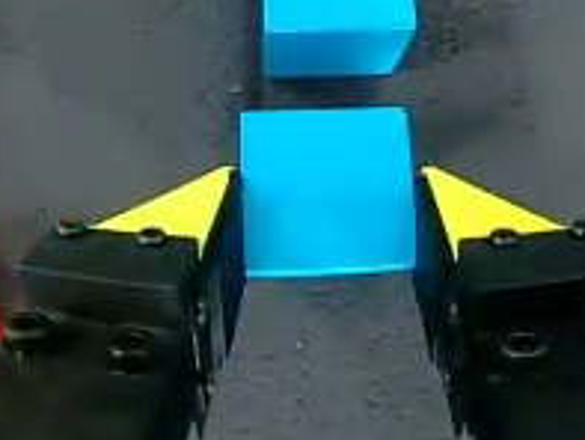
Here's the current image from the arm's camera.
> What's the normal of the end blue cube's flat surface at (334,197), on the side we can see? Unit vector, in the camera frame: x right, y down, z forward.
[-0.02, -0.13, -0.99]
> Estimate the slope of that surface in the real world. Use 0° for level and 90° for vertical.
2°
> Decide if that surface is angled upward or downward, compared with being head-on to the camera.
Upward
